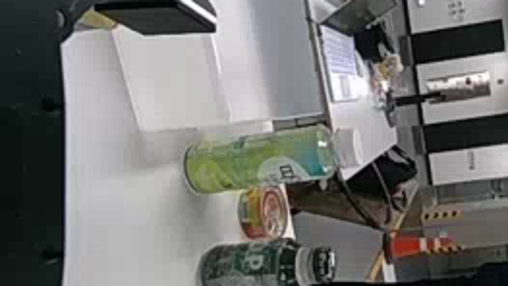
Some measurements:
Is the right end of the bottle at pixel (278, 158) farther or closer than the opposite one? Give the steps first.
Ends: right (361, 145); left (185, 172)
Axis, left to right (right, down, forward): x=0.91, y=-0.16, z=-0.39
Result: closer
